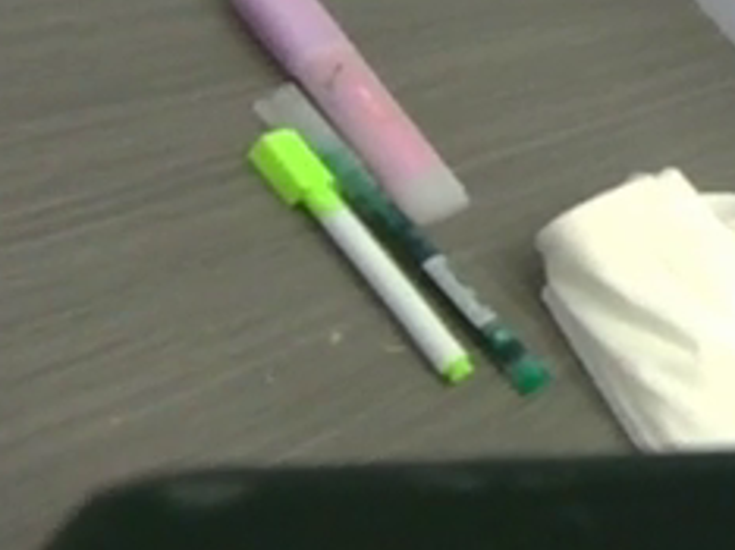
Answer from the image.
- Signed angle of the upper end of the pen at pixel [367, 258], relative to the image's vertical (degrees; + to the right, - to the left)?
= -40
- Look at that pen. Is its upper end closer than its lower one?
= No
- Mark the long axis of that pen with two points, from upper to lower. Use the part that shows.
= [264, 133] and [465, 376]
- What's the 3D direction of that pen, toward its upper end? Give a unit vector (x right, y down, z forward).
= (-0.56, -0.77, 0.30)
